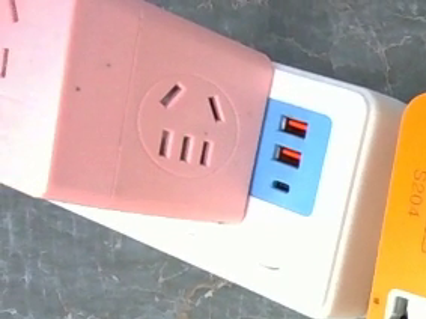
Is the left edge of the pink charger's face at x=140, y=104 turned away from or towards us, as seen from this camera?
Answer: towards us
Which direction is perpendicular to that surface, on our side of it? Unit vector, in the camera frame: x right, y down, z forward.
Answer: x=0.59, y=0.22, z=-0.78
